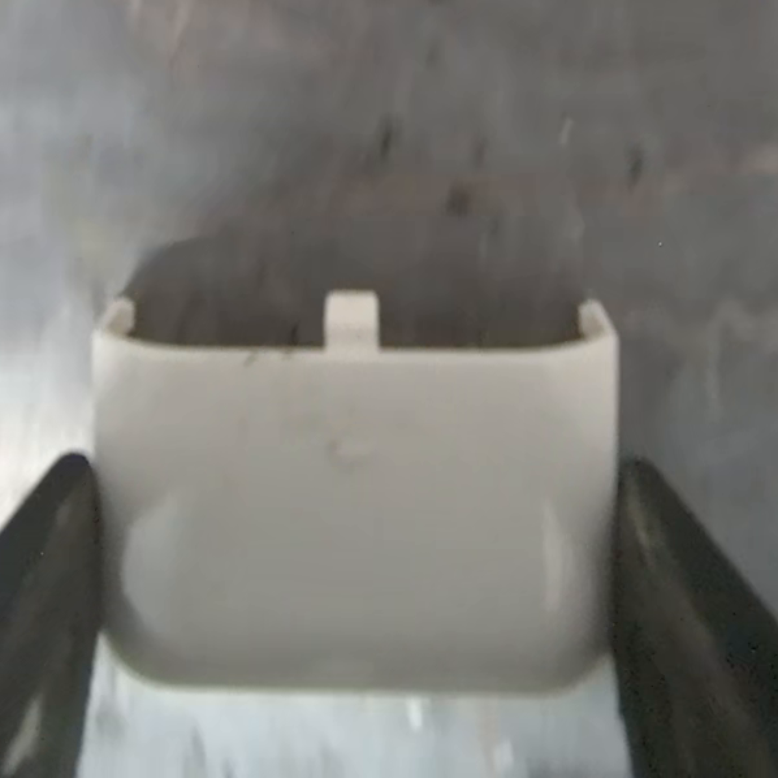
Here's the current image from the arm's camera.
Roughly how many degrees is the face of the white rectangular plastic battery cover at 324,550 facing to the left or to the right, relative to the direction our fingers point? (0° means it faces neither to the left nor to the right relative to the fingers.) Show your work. Normal (right, down, forward): [0.02, 0.32, -0.95]
Fingers: [-0.03, -0.76, 0.65]
Result: To the left by 1°.
